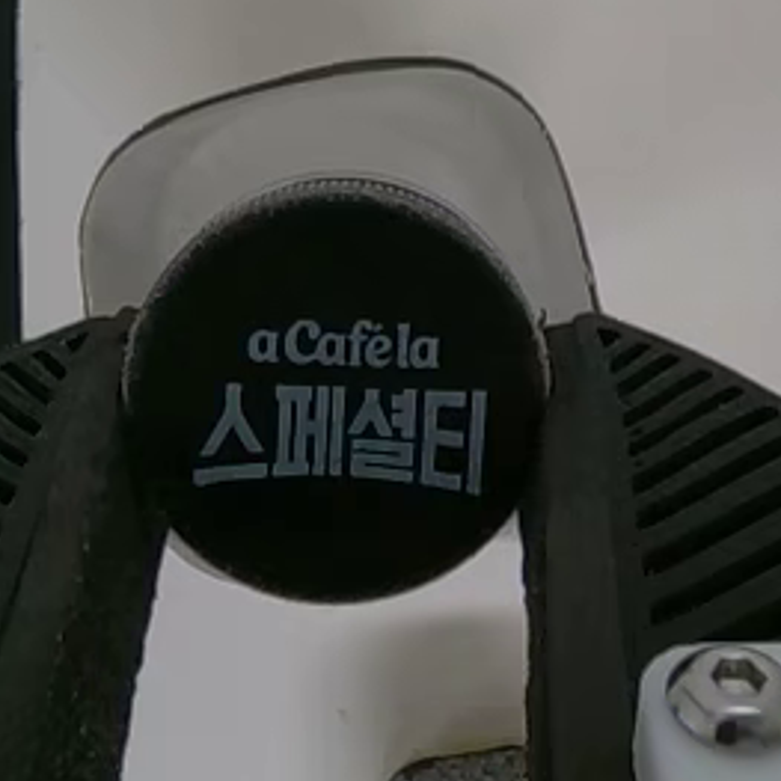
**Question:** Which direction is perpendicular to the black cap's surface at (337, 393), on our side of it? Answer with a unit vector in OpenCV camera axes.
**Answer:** (-0.03, 0.21, -0.98)

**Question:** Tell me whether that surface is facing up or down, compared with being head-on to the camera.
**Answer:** Down

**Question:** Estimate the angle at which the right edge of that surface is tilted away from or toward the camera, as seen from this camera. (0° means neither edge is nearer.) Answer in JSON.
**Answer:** {"direction": "toward", "degrees": 4}

